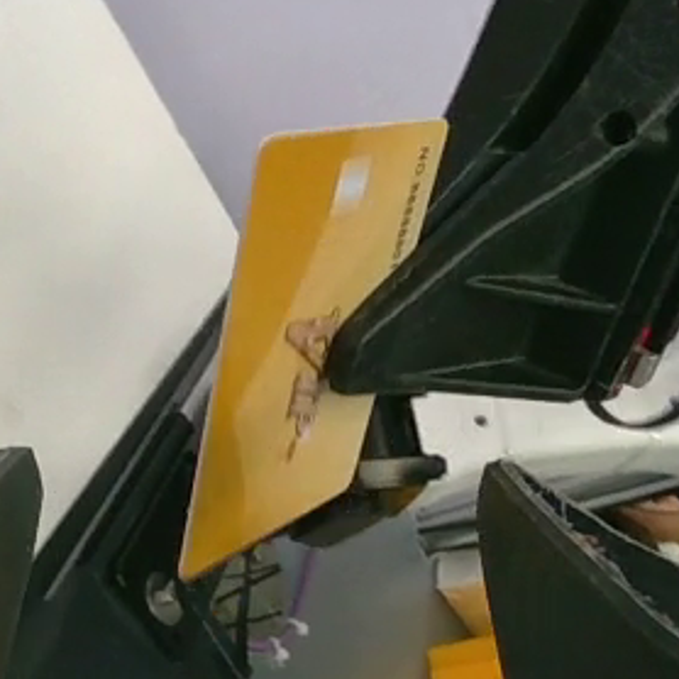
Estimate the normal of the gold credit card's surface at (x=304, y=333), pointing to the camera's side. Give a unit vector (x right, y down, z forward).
(0.77, 0.40, -0.51)
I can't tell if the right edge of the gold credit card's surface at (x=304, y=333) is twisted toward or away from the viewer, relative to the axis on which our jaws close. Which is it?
Away
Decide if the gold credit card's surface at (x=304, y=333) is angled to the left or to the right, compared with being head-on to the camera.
Right
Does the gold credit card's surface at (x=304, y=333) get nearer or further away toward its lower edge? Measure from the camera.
Further away
